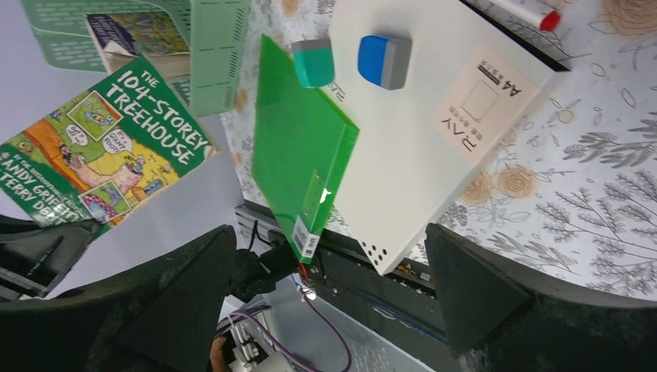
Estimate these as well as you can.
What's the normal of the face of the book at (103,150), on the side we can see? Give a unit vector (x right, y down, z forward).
x=0.20, y=0.12, z=-0.97

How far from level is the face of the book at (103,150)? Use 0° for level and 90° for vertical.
66 degrees

